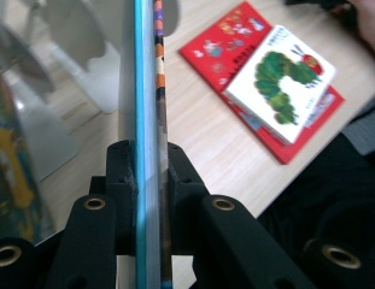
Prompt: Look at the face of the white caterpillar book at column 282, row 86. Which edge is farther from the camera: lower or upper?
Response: upper

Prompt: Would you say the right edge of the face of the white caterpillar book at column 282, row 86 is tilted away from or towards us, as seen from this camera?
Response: away

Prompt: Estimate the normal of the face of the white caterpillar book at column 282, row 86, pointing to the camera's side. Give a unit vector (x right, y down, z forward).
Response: (0.39, -0.26, -0.88)

